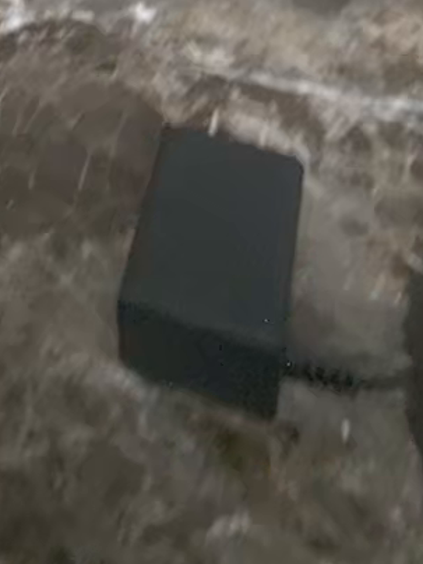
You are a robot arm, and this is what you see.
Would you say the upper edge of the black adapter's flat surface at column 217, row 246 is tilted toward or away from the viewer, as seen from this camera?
away
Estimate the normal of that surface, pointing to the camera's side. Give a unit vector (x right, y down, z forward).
[0.02, -0.57, -0.82]
